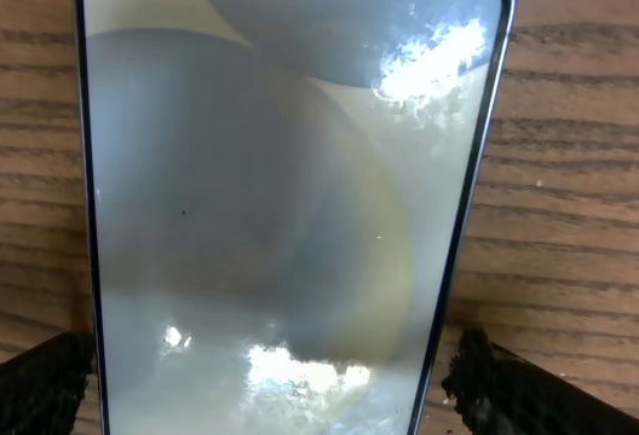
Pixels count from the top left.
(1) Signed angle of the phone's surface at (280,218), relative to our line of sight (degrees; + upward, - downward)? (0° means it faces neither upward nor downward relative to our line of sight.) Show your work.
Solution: Normal (right, down, forward): (0.09, 0.27, -0.96)
Result: -16
